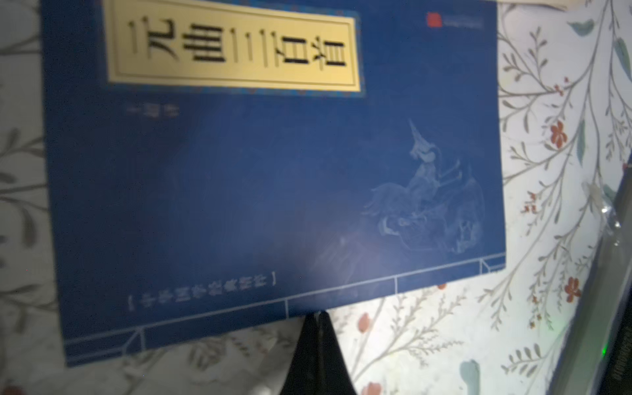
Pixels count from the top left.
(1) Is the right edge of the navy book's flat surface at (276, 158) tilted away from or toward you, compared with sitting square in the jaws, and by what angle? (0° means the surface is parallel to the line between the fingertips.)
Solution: away by 17 degrees
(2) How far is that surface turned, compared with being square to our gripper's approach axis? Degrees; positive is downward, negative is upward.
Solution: -26
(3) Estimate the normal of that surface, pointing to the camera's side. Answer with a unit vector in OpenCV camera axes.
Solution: (0.29, 0.01, -0.96)
